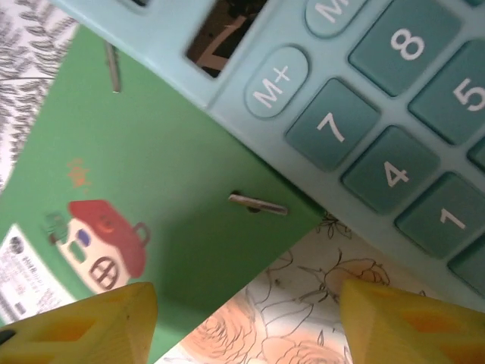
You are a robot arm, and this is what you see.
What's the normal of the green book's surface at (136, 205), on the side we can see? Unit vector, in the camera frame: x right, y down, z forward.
x=-0.31, y=0.18, z=-0.93

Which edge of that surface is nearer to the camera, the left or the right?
The right edge.

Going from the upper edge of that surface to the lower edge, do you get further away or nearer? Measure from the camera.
Further away.

